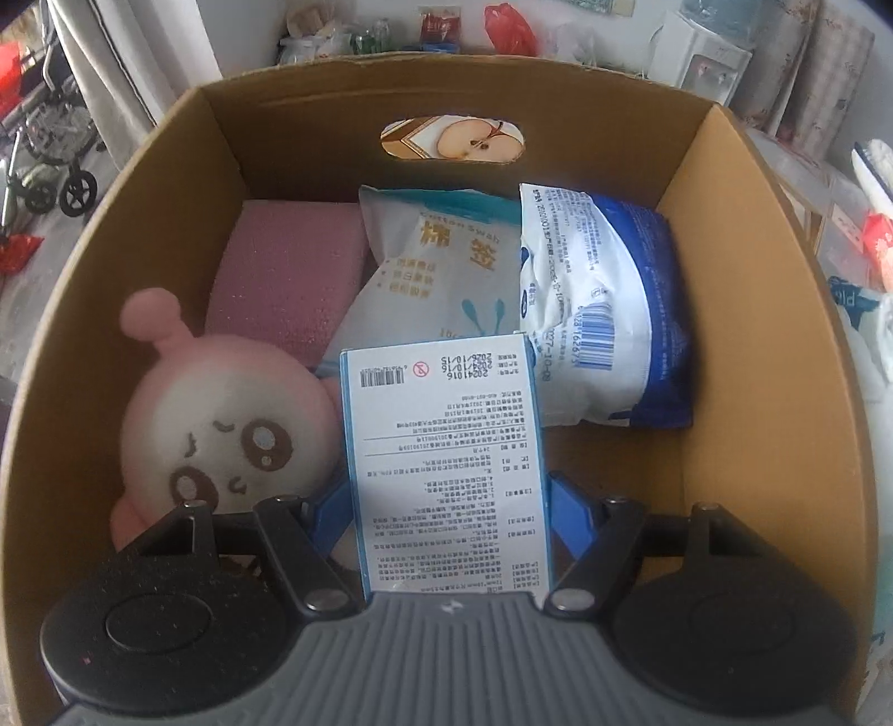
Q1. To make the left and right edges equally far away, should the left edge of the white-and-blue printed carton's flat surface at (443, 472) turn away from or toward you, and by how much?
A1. 0°

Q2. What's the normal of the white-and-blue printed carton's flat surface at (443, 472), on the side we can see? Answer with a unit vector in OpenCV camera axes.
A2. [0.00, -0.27, -0.96]

